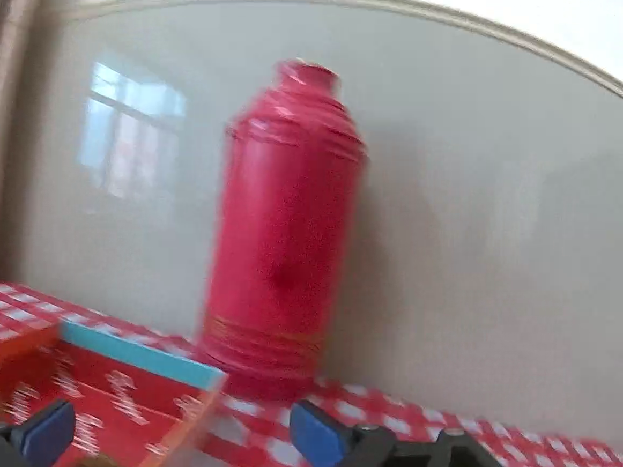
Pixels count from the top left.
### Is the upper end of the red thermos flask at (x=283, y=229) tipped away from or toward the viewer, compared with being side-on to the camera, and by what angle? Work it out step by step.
Ends: upper (x=305, y=61); lower (x=248, y=398)
Axis, lower to upper (right, down, forward): x=0.19, y=-0.98, z=-0.01
Result: Toward the viewer by 1°

